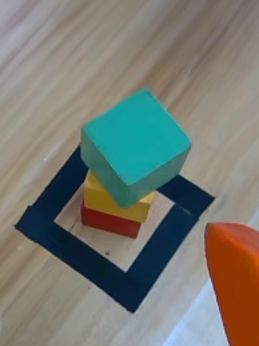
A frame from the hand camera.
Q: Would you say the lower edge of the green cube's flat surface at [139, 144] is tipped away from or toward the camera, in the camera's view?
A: Toward.
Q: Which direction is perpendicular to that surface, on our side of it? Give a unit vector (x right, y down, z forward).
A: x=0.08, y=-0.36, z=-0.93
